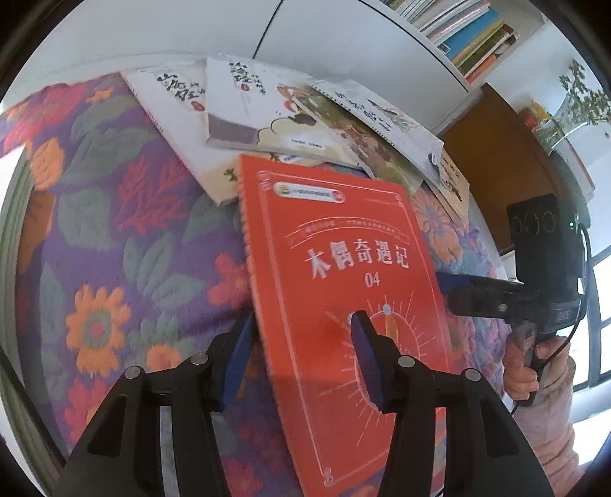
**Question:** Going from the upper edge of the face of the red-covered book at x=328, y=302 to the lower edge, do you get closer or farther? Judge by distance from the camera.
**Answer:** Closer

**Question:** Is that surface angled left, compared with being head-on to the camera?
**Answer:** No

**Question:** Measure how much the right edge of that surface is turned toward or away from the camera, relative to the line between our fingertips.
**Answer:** Away by 26°

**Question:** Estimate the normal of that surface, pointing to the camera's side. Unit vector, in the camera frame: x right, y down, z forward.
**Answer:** [0.46, -0.38, -0.81]

